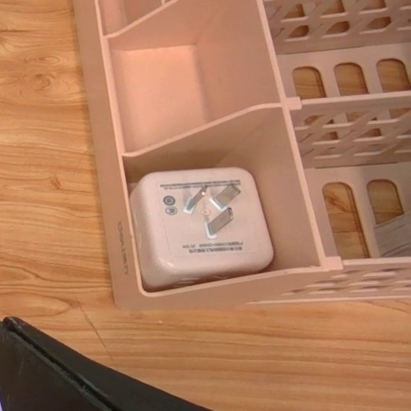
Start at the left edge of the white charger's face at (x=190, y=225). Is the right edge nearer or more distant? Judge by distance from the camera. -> More distant
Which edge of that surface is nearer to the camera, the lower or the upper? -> Lower
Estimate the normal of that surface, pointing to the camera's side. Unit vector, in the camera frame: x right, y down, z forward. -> (0.36, -0.39, -0.85)
